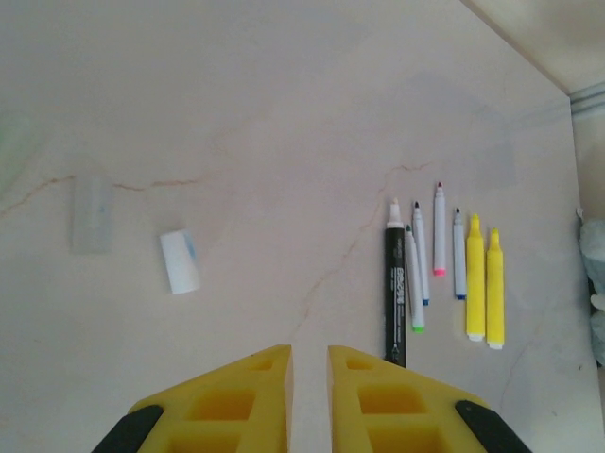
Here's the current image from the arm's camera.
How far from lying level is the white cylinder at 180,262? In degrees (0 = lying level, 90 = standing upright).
1°
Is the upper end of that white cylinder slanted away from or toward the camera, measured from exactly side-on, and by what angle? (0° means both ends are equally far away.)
3° toward the camera
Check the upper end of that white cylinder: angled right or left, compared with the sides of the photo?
Left
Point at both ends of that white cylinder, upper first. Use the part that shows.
173,231 and 188,292
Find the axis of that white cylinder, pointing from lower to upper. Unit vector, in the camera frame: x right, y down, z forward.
[-0.23, -0.97, -0.04]
